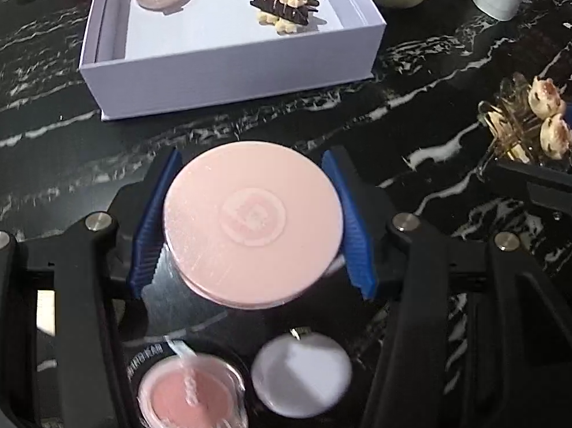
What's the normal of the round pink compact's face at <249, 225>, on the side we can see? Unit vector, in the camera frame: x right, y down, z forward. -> (0.12, -0.32, -0.94)
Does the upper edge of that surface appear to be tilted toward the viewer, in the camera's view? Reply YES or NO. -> NO
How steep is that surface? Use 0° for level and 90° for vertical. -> 4°
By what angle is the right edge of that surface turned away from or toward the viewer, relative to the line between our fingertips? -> Away by 1°
